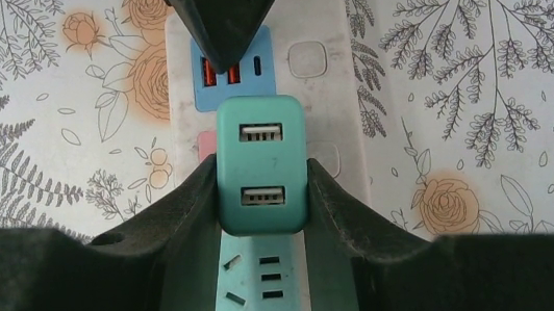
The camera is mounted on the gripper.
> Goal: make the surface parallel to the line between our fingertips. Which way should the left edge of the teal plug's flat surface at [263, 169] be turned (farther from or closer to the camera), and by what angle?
Turn it closer to the camera by 3 degrees
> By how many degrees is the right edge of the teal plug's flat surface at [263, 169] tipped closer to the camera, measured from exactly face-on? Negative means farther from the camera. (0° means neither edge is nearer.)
3
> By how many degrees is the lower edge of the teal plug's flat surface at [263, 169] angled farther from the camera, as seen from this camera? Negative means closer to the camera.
-1
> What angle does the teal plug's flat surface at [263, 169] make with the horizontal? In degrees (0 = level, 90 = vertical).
2 degrees
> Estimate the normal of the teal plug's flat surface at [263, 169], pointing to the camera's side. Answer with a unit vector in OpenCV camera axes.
(-0.03, -0.05, -1.00)
